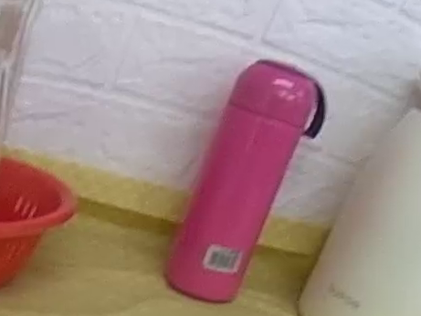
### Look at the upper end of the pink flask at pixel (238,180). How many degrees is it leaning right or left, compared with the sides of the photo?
Right by 21 degrees

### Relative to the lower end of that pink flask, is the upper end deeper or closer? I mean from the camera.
Closer

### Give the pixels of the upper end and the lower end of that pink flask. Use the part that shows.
(285,65) and (195,297)

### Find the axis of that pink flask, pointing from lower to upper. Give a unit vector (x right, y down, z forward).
x=0.32, y=-0.94, z=-0.13

